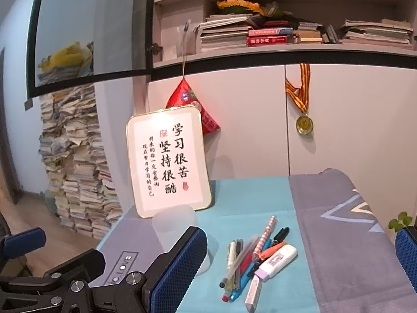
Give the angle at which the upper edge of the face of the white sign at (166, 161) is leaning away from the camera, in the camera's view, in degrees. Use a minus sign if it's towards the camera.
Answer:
6
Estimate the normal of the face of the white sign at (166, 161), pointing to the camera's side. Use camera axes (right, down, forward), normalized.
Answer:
[-0.05, -0.12, -0.99]
